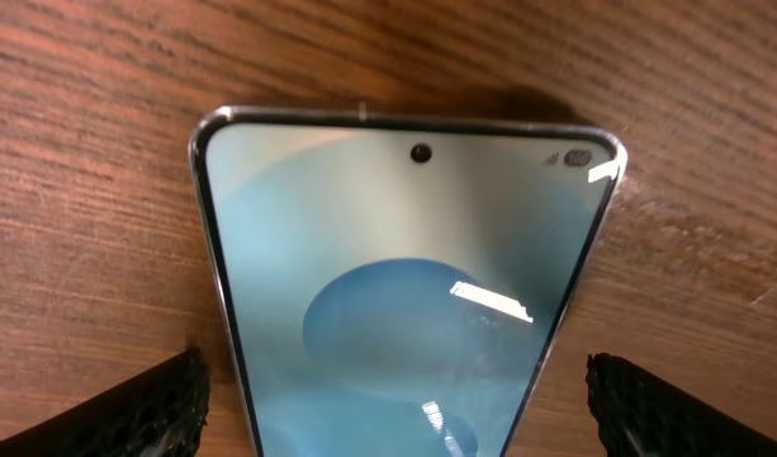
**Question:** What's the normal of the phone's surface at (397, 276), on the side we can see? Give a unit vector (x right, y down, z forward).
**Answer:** [0.09, 0.55, -0.83]

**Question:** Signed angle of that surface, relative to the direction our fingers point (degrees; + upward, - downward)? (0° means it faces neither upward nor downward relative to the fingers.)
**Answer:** -7

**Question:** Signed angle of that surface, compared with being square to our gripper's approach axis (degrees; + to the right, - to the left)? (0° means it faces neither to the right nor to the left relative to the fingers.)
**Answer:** 8

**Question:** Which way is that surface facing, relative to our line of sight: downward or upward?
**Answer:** Down

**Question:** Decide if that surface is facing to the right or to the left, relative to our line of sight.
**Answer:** Right

